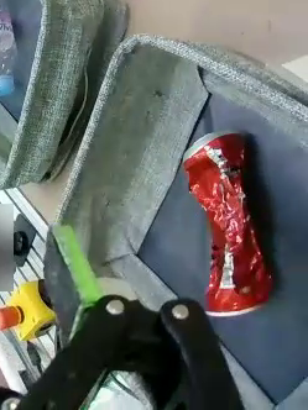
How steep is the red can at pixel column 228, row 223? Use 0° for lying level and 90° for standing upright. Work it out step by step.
Ends: upper column 204, row 136; lower column 245, row 312
Axis, lower to upper (right, down, forward): (-0.26, -0.96, 0.10)
Up: (-0.59, 0.08, -0.80)
Result: 0°.
